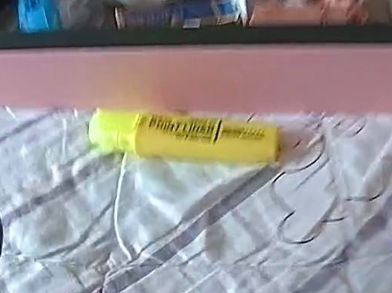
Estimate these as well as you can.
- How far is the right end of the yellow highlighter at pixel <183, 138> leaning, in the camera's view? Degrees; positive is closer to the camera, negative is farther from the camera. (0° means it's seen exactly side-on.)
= 14
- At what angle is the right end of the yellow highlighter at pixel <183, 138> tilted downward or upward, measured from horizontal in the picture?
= 6 deg down
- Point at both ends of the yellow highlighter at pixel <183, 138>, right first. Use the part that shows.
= <278, 147> and <88, 128>
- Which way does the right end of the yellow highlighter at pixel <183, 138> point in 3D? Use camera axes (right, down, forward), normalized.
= x=0.97, y=0.10, z=-0.20
